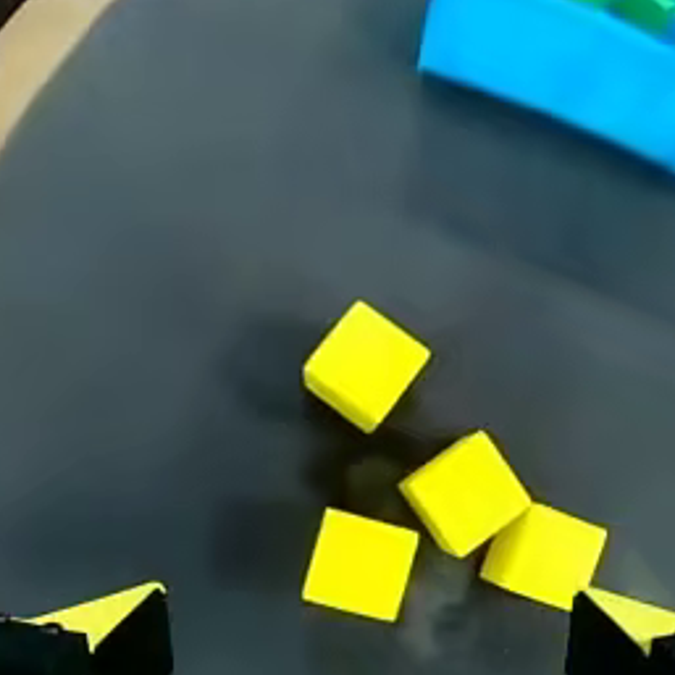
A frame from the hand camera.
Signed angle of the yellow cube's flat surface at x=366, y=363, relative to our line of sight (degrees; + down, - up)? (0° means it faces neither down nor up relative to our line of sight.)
-15
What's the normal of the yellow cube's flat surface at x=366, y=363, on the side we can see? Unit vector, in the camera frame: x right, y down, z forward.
[0.06, -0.30, -0.95]
